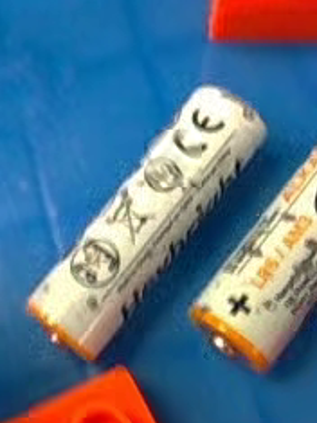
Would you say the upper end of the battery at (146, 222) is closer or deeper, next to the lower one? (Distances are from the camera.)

Deeper

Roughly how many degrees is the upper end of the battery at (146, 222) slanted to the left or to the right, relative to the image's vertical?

39° to the right

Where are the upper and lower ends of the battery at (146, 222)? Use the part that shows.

(243, 102) and (52, 338)

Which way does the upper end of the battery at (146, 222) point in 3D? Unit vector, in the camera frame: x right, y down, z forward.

[0.60, -0.77, 0.22]

